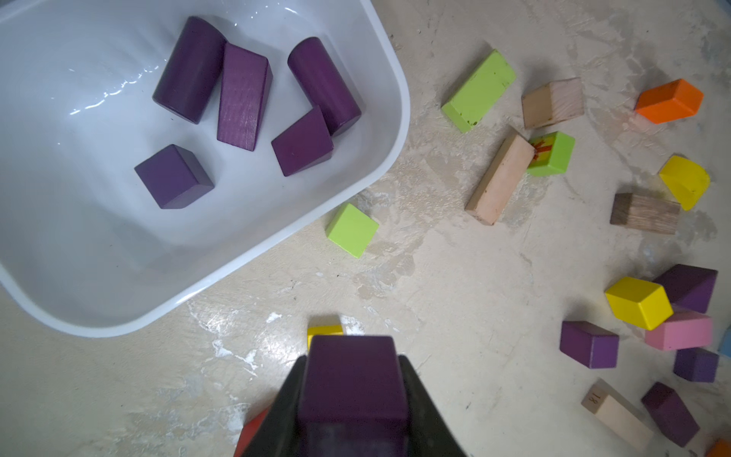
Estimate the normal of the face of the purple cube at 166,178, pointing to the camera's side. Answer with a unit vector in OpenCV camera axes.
[0.16, 0.04, -0.99]
